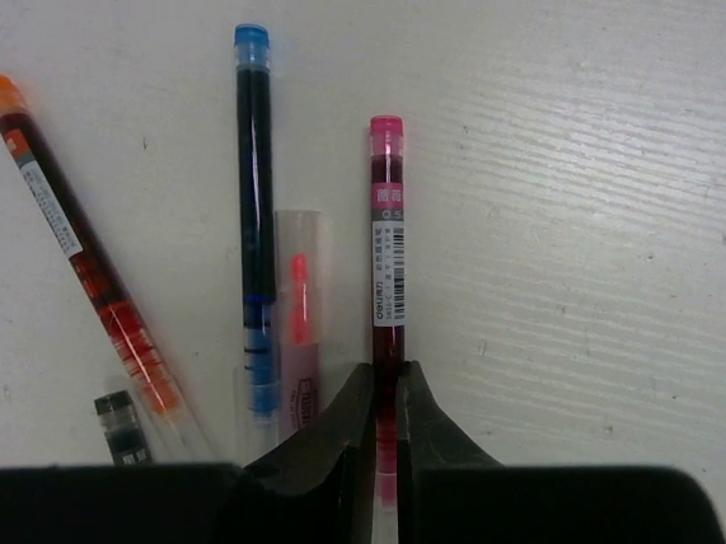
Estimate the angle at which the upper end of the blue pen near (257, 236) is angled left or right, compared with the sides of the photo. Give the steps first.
Ends: upper (252, 25); lower (262, 426)
Result: Left by 1 degree.
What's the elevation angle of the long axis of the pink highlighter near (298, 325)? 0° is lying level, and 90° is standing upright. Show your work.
Ends: upper (295, 211); lower (301, 440)
Axis, lower to upper (right, down, forward): [-0.01, -1.00, -0.04]
Up: [-0.15, 0.02, -0.99]
Result: 1 degree.
